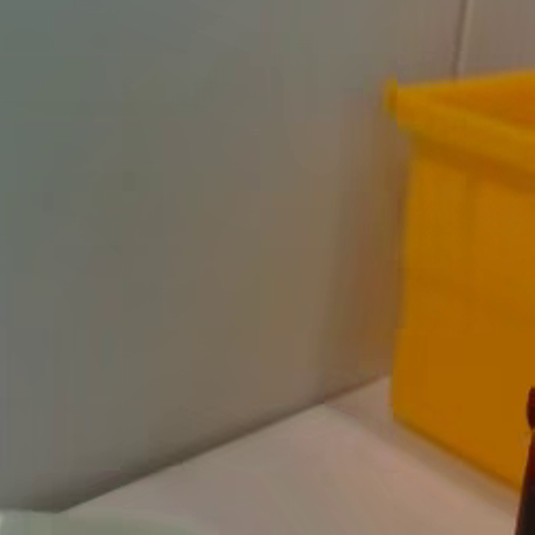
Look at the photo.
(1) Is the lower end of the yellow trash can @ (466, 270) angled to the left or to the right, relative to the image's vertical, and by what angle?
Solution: Left by 2 deg.
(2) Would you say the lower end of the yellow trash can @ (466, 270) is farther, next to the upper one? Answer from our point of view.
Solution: Yes.
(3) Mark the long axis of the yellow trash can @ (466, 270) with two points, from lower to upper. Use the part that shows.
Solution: (457, 476) and (474, 72)
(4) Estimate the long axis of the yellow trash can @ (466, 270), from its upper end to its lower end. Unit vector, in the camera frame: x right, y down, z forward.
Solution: [-0.03, 0.91, 0.42]
